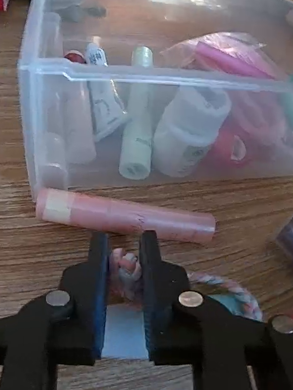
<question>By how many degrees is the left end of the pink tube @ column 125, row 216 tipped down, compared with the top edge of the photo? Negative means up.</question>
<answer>-10</answer>
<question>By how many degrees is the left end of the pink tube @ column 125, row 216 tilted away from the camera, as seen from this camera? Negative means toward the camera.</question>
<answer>-9</answer>
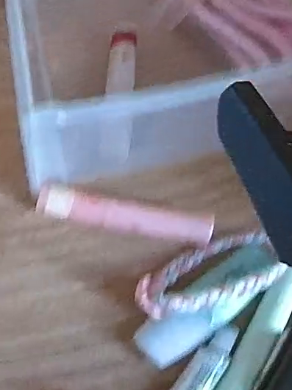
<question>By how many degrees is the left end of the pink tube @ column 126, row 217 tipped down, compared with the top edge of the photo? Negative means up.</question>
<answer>-13</answer>
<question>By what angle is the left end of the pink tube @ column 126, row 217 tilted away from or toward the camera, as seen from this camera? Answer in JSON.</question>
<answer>{"direction": "toward", "degrees": 3}</answer>
